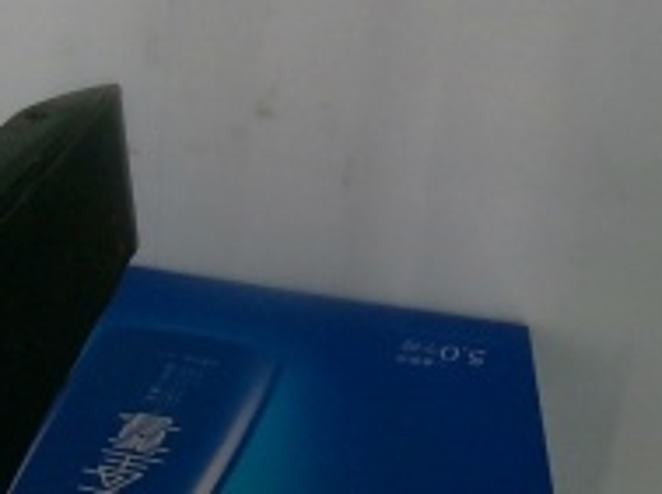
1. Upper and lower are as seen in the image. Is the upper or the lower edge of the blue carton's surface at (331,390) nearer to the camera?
lower
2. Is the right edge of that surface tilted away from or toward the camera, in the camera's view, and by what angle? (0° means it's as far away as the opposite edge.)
5° away
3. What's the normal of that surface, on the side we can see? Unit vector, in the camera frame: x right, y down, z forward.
[0.06, -0.86, -0.51]
